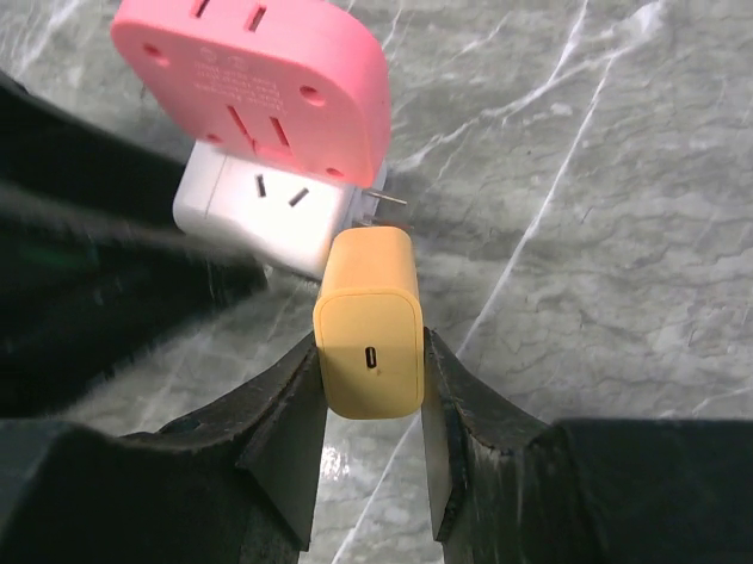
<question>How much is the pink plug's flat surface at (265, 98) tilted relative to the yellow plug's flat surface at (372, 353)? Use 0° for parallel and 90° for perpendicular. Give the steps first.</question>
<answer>Normal (right, down, forward): (-0.30, 0.93, -0.22)
Other normal: (-0.05, 0.44, -0.89)
Result: 51°</answer>
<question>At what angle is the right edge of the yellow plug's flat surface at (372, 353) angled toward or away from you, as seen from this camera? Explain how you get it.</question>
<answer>Normal (right, down, forward): (-0.05, 0.44, -0.89)
Result: 4° toward</answer>
